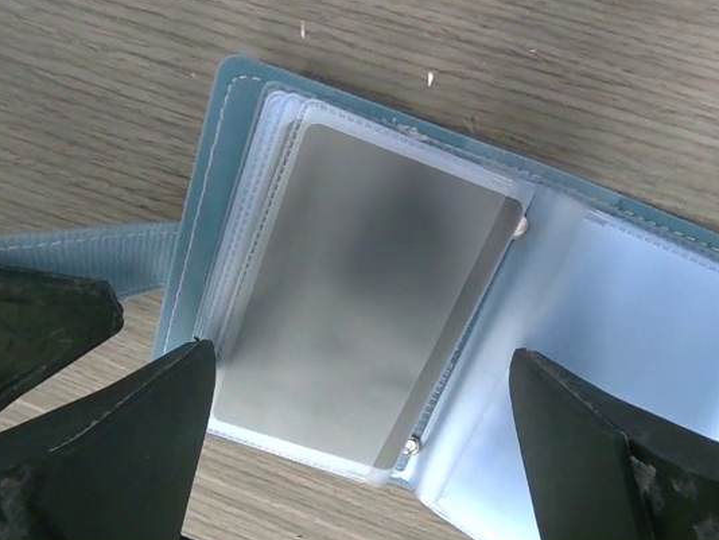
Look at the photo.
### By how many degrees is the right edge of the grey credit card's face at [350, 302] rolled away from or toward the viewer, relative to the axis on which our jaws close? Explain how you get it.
Normal (right, down, forward): (-0.04, 0.36, -0.93)
Line between the fingertips: (1.00, 0.00, -0.01)
Result: 2 deg toward the viewer

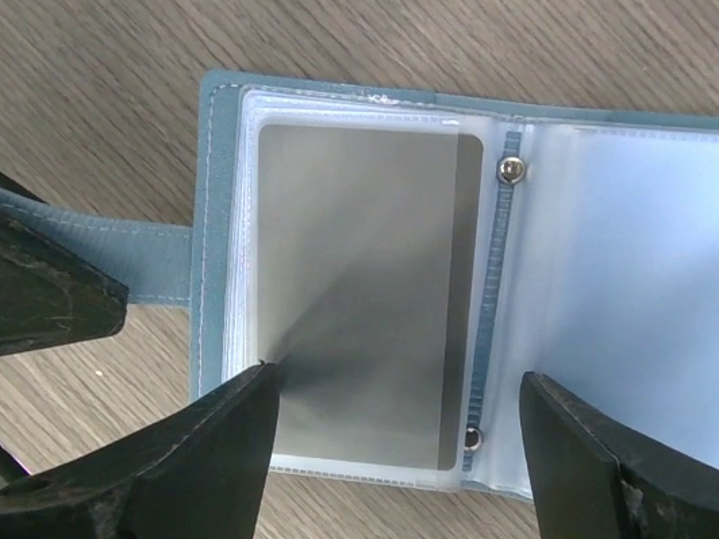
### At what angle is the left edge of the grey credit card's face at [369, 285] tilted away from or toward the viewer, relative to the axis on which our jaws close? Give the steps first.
Normal (right, down, forward): (-0.15, 0.12, -0.98)
Line between the fingertips: (1.00, 0.00, -0.08)
Result: 4 deg away from the viewer

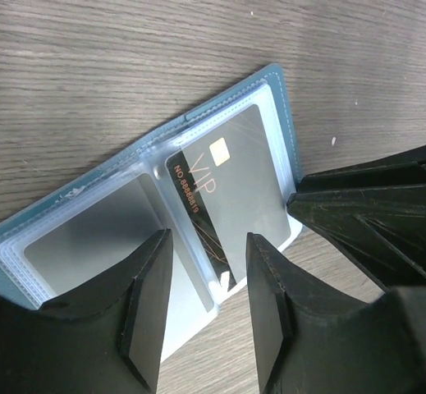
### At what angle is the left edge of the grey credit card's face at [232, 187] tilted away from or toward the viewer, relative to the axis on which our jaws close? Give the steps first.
Normal (right, down, forward): (0.58, 0.25, -0.78)
Line between the fingertips: (1.00, 0.00, 0.00)
Result: 35 deg toward the viewer

